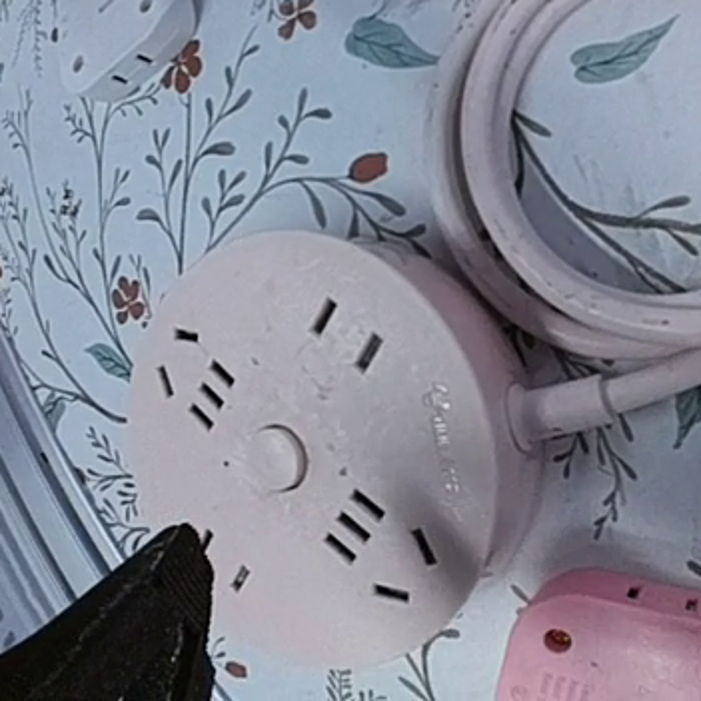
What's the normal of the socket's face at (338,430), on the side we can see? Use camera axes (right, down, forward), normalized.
x=-0.51, y=0.04, z=-0.86
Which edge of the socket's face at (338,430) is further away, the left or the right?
the left edge
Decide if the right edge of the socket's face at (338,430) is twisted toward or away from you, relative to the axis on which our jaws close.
toward me
